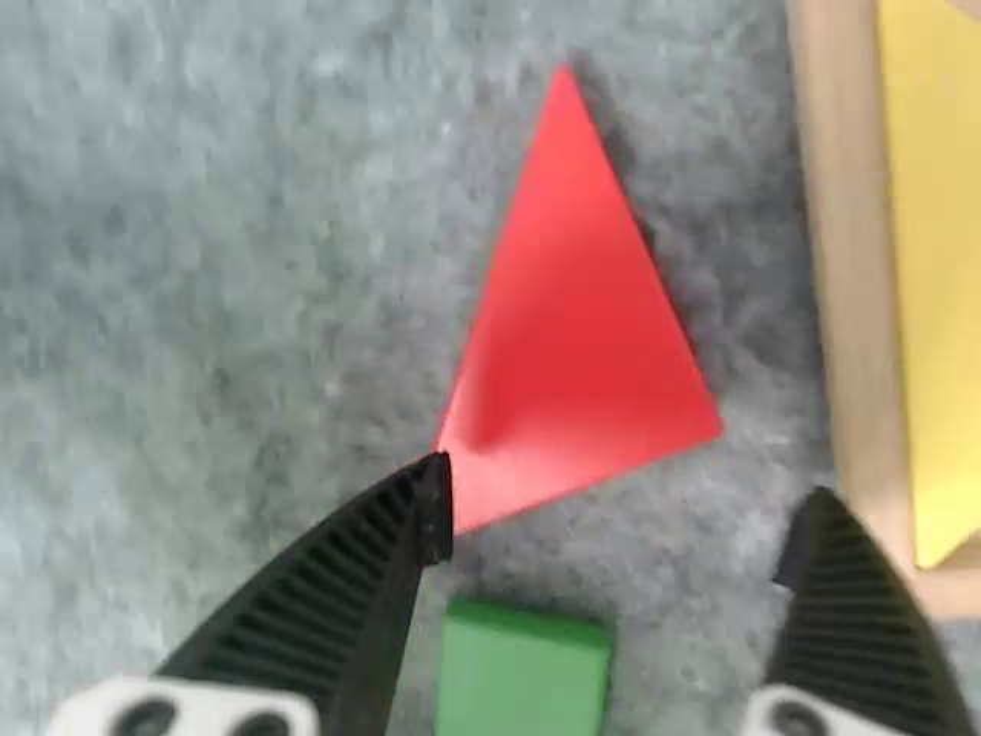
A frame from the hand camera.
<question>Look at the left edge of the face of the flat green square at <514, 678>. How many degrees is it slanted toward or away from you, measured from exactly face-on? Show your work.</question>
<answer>Normal (right, down, forward): (-0.27, 0.23, -0.93)
Result: Away by 18°</answer>
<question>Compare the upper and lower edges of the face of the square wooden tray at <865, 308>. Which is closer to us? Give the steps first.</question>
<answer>Normal (right, down, forward): (-0.25, 0.25, -0.94)
Result: Upper</answer>
